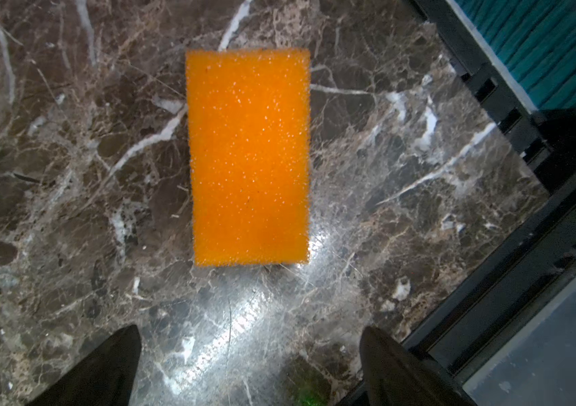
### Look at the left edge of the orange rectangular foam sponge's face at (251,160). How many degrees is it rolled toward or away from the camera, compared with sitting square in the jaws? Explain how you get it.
Normal (right, down, forward): x=0.18, y=0.09, z=-0.98
Line between the fingertips: x=0.98, y=0.00, z=0.18
Result: 0°

